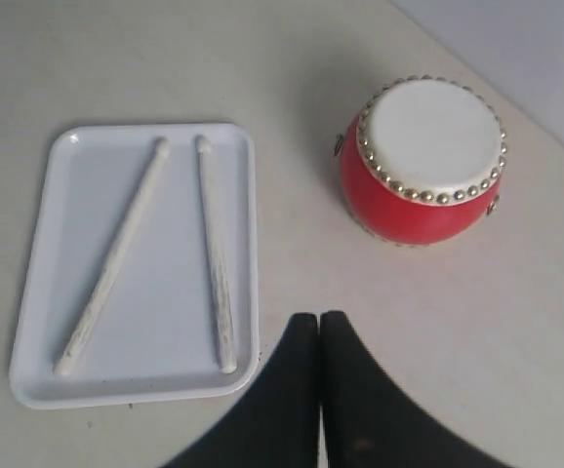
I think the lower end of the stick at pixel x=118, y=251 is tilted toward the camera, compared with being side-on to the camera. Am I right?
Yep

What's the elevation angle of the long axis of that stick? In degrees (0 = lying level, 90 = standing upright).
0°

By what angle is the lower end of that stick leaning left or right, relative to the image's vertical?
23° left

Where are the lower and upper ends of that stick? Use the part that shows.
x=64, y=376 and x=167, y=140

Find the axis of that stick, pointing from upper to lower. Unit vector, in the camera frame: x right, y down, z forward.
x=-0.24, y=0.89, z=-0.38

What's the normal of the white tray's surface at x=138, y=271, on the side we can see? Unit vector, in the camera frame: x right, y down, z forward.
x=0.01, y=-0.39, z=-0.92

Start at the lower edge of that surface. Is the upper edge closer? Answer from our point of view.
Nope

